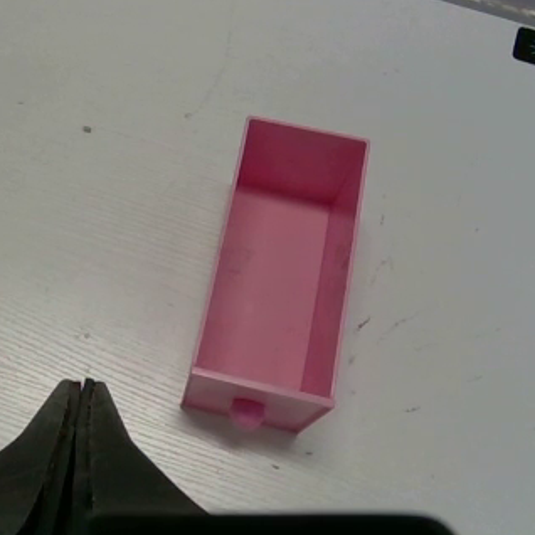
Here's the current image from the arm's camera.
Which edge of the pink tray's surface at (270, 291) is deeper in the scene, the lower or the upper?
Upper.

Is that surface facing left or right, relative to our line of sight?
Right.

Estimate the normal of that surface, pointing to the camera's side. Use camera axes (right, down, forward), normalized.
(0.18, -0.42, -0.89)

